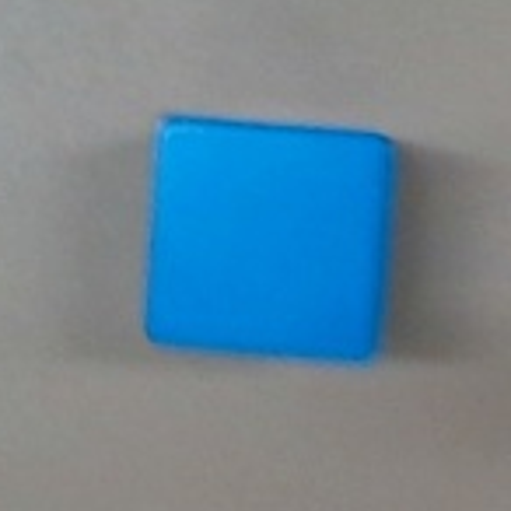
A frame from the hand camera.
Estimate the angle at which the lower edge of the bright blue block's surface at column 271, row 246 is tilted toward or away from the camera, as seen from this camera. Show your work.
Normal (right, down, forward): x=-0.10, y=0.09, z=-0.99
Result: 5 degrees away

